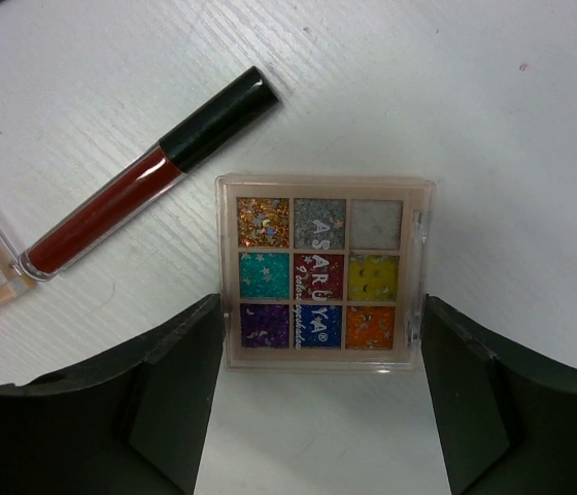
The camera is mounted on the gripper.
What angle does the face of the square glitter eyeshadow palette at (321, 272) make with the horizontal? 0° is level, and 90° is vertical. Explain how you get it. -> Normal (right, down, forward): (-0.05, 0.27, -0.96)
Up: (-0.07, 0.27, -0.96)
Result: 1 deg
